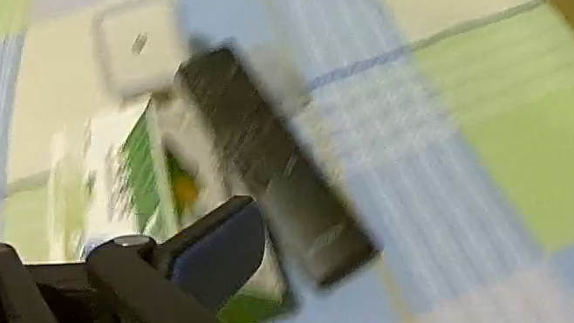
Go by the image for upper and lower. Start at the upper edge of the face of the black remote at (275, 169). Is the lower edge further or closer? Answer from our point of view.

Closer

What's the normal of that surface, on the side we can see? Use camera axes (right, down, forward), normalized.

x=-0.07, y=-0.50, z=-0.86

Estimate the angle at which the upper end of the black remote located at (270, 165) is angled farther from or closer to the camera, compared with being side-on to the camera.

30 degrees farther

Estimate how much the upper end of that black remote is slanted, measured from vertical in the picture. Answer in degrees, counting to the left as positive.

32

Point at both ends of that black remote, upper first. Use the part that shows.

(201, 51) and (344, 277)

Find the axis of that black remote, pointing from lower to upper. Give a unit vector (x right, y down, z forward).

x=-0.48, y=-0.74, z=0.47

